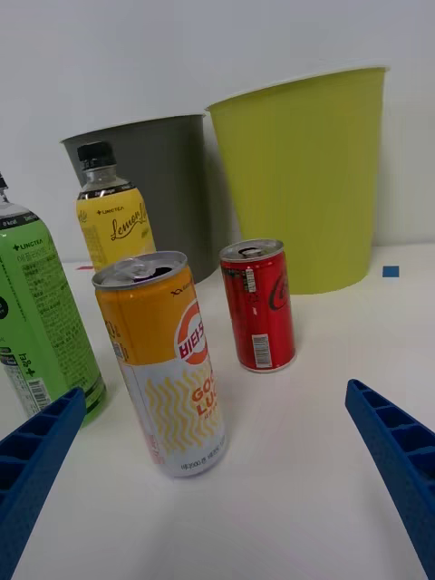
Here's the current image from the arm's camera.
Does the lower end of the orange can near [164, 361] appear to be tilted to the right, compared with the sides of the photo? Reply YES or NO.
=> YES
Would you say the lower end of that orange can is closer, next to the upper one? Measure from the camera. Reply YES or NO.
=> NO
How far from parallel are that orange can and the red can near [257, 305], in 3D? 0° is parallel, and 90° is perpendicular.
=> 1 degree.
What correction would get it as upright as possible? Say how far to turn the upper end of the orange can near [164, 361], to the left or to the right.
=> 0 degrees.
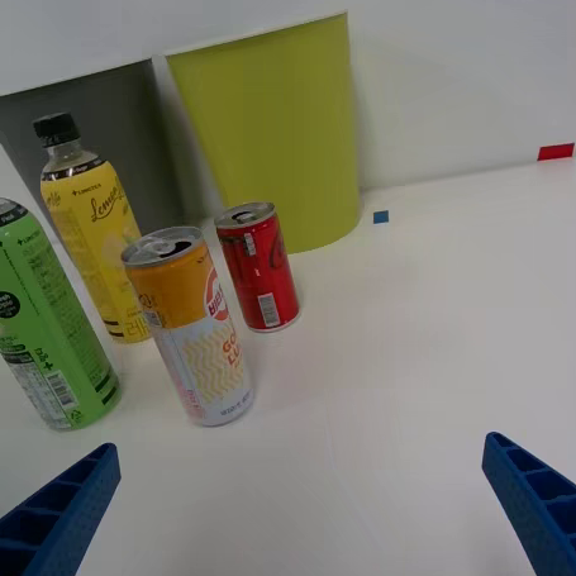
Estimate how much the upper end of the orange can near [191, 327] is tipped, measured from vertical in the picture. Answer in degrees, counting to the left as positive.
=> 19
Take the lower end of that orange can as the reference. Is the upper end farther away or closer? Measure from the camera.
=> Closer.
